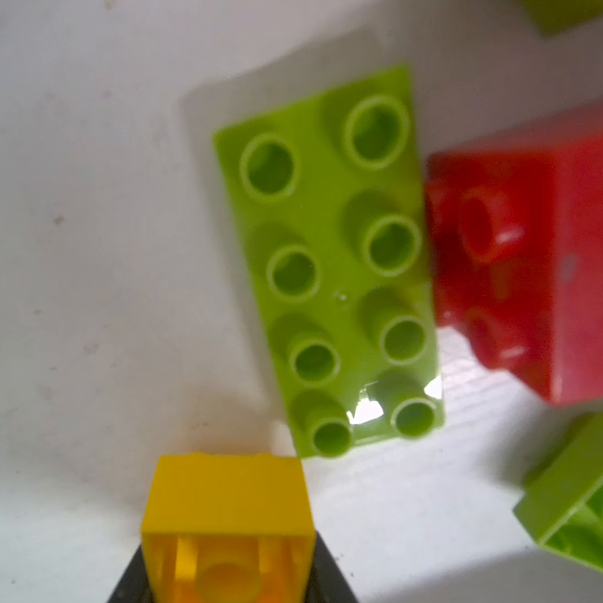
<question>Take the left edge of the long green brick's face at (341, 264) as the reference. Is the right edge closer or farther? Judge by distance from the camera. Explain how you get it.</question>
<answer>Normal (right, down, forward): x=0.10, y=0.33, z=-0.94
Result: Farther.</answer>
